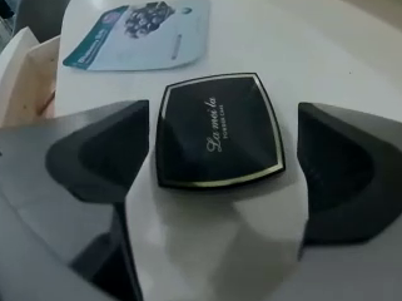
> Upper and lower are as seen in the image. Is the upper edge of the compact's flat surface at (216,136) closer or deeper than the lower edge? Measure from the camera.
Deeper.
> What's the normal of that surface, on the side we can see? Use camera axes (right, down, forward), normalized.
[-0.14, -0.30, -0.94]
